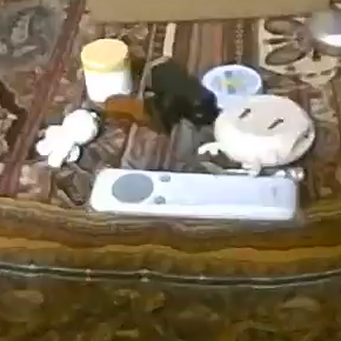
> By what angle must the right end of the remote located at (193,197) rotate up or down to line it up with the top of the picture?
Turn it up by 3°
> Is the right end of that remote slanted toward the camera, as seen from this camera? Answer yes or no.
Yes
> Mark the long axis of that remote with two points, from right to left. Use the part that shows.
(299,200) and (88,190)
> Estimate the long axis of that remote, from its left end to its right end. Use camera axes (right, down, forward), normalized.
x=0.98, y=0.04, z=-0.21
